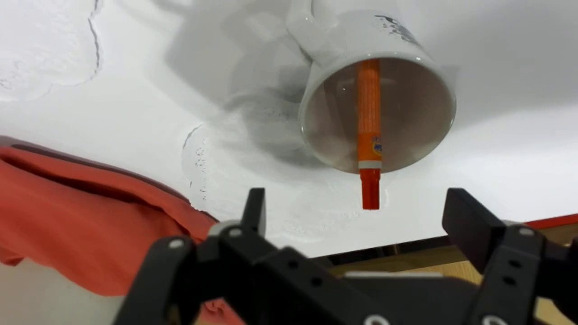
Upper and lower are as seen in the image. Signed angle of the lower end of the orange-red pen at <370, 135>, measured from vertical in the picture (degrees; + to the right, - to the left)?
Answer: 1
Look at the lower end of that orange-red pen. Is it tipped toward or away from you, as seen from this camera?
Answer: toward
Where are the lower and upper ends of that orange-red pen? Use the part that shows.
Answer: <371, 209> and <368, 59>
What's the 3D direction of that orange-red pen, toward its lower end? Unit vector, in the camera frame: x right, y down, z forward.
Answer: (0.01, 1.00, -0.08)
